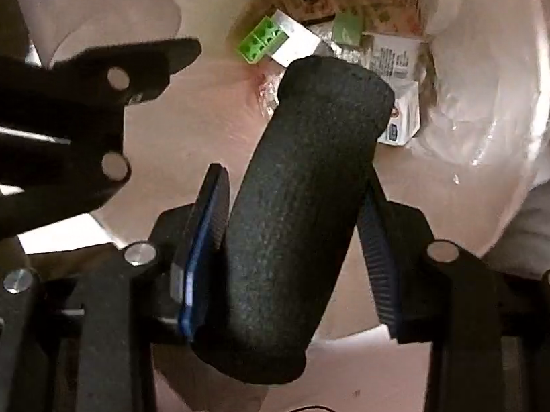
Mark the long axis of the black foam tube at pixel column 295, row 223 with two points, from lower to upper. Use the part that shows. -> column 242, row 381 and column 343, row 60
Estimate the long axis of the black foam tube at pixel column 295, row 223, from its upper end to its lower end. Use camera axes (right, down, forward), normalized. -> [-0.30, 0.95, -0.08]
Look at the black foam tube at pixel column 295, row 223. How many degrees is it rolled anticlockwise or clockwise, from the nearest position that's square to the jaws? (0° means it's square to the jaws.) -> Clockwise by 21 degrees.
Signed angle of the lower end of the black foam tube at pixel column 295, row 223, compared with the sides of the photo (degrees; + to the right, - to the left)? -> -17
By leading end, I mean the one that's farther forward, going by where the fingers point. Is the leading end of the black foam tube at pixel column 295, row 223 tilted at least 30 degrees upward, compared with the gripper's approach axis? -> Yep.
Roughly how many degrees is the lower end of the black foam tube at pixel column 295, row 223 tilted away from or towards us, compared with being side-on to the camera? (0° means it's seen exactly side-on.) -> Towards by 4 degrees.
